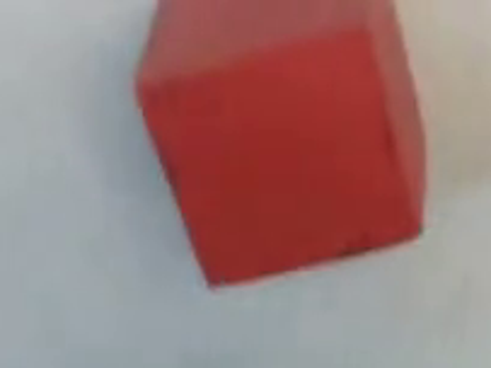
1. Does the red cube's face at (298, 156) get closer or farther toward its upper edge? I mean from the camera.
Closer.
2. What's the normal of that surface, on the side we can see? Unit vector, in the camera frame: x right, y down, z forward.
x=-0.11, y=0.48, z=-0.87
